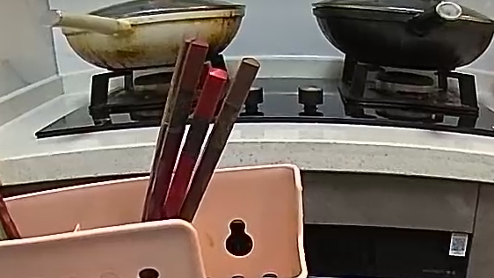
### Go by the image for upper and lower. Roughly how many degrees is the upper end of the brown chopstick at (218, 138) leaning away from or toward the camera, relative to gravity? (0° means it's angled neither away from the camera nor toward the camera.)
12° toward

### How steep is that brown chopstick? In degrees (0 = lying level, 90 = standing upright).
62°

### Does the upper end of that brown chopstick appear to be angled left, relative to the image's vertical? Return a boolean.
False

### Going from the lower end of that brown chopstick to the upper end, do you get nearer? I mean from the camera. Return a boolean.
True

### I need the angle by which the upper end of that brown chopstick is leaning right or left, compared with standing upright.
26° right

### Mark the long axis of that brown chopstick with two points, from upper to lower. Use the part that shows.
(253, 58) and (184, 220)

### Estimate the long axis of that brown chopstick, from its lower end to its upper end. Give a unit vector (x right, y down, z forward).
(0.38, -0.85, -0.37)

